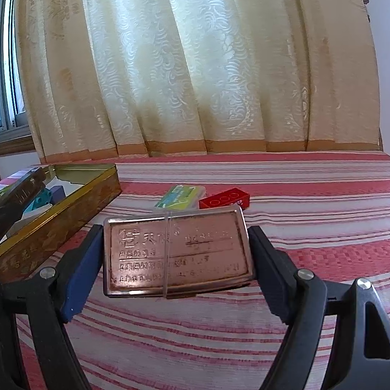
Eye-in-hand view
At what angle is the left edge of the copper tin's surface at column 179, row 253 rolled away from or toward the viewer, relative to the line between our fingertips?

away from the viewer by 3°

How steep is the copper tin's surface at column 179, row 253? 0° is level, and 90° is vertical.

31°

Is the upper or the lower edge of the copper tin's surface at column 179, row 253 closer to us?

the lower edge

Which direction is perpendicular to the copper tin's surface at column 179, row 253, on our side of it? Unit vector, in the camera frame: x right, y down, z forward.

(0.02, -0.55, -0.84)

